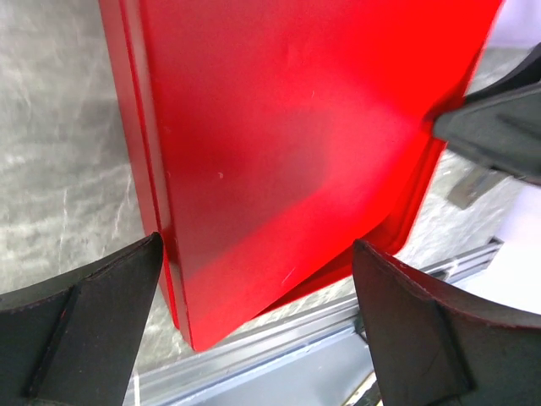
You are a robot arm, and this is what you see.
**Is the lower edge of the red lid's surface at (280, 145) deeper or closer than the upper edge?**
deeper

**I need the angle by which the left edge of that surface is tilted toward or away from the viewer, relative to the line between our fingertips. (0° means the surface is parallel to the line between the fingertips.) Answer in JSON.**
{"direction": "toward", "degrees": 37}

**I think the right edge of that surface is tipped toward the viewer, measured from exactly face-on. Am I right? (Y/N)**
N

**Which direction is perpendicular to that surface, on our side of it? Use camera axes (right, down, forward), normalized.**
x=0.60, y=0.52, z=-0.61

